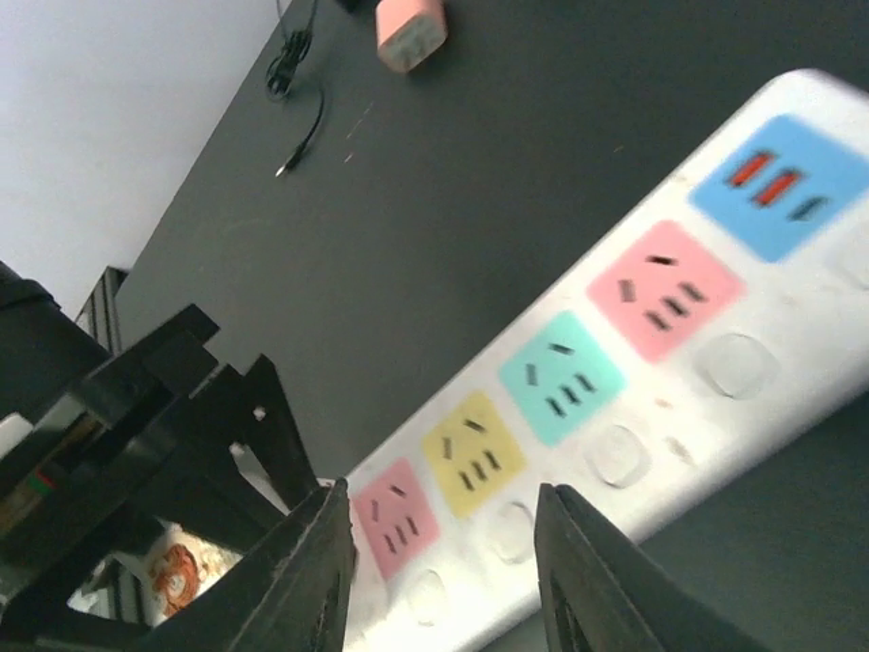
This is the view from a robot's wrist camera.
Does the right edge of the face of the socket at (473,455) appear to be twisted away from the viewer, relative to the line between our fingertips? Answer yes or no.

No.

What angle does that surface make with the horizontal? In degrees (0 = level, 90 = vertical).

1 deg.

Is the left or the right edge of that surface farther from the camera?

Left.

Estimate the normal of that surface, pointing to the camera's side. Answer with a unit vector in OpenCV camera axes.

(-0.65, -0.28, -0.71)

